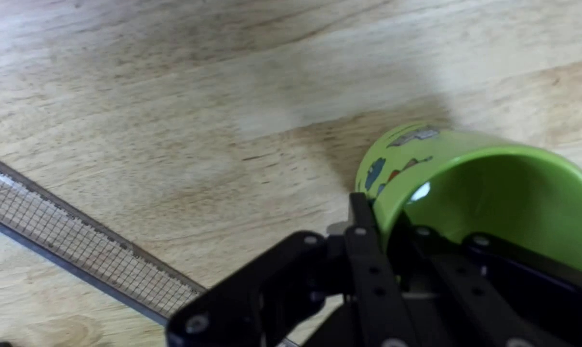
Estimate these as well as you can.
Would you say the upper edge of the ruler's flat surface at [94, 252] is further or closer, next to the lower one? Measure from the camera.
closer
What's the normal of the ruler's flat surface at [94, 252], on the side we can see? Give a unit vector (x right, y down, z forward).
x=-0.03, y=0.33, z=-0.94
